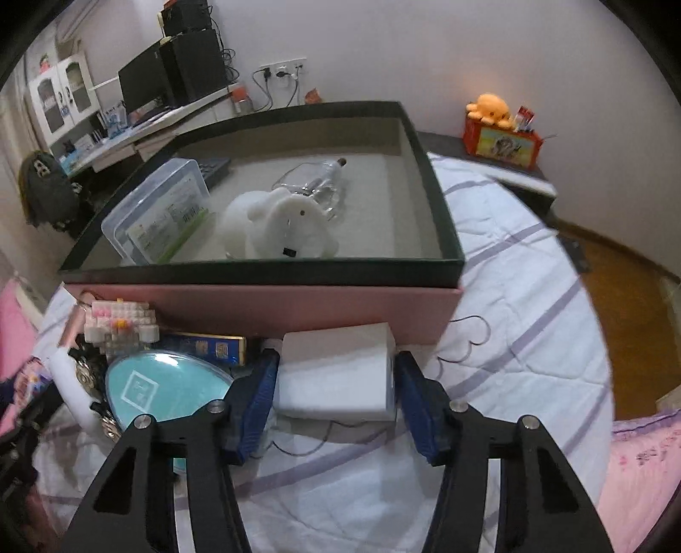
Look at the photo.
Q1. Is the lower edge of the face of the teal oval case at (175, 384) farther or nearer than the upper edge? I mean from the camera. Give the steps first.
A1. Normal (right, down, forward): x=-0.14, y=-0.64, z=-0.76
Result: Nearer.

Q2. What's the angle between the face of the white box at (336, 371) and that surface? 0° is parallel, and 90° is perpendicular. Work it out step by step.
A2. Normal (right, down, forward): x=-0.22, y=-0.61, z=-0.76
Other normal: x=-0.14, y=-0.64, z=-0.76
Result: 5 degrees.

